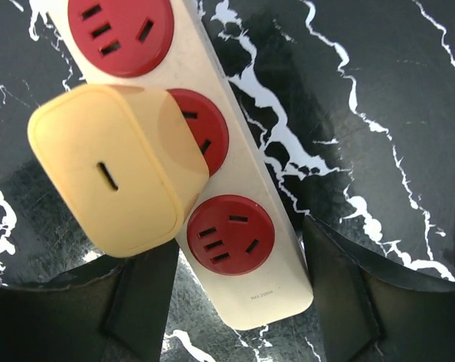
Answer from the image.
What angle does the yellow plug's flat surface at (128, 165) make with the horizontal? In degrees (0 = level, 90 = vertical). 6°
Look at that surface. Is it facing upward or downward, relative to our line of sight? down
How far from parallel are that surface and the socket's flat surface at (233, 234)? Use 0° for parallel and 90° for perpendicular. 5°
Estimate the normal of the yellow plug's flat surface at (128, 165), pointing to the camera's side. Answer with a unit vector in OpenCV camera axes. [0.00, 0.29, -0.96]
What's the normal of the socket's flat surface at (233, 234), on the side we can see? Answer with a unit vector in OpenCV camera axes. [-0.08, 0.30, -0.95]
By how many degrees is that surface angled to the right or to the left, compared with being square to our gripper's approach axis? left by 2°
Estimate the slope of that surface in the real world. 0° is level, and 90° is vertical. 1°
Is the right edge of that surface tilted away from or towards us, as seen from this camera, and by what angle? towards by 4°
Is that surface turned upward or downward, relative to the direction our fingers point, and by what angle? up by 32°
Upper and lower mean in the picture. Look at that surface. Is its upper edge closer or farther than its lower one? closer
